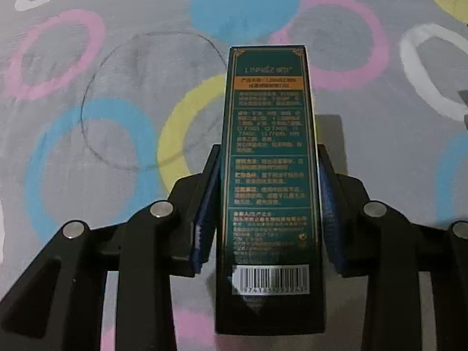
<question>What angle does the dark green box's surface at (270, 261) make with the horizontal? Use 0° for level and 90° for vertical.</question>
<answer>5°</answer>
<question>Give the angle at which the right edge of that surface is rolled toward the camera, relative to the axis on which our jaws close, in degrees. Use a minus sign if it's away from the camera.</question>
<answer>2</answer>
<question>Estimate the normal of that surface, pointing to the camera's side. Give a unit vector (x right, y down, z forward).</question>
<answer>[-0.12, -0.37, -0.92]</answer>
